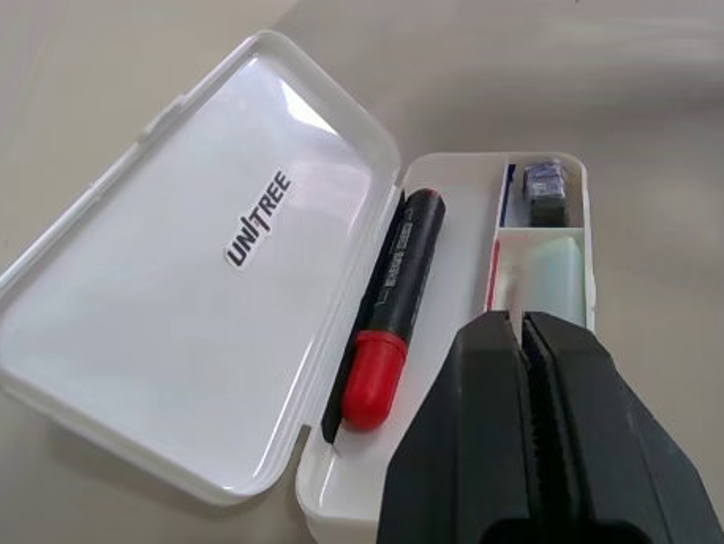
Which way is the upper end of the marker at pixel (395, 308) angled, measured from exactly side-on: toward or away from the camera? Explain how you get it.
Ends: upper (432, 190); lower (357, 428)
Axis, lower to upper (right, down, forward): (0.26, -0.66, 0.70)
Result: Away from the camera.
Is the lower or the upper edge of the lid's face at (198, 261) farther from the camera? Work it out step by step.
Normal (right, down, forward): (0.62, -0.45, -0.64)
Result: The upper edge.
